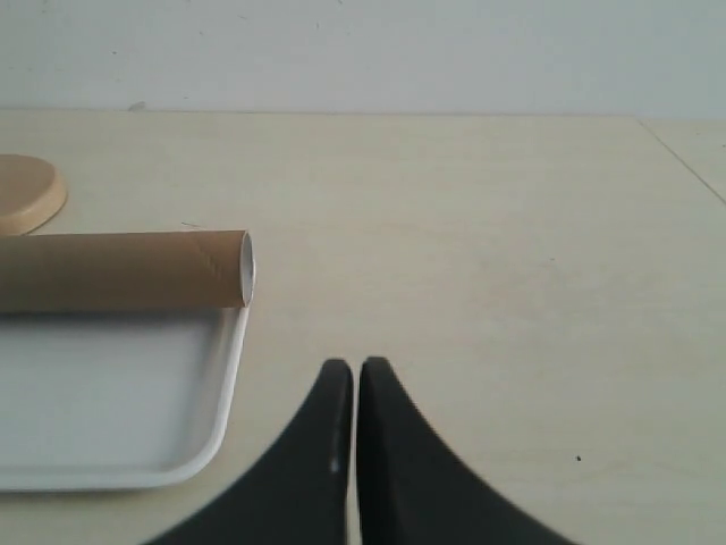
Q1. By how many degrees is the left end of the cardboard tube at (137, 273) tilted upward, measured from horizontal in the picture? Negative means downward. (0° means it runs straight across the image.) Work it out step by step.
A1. Ends: left (0, 279); right (254, 269)
Result: -2

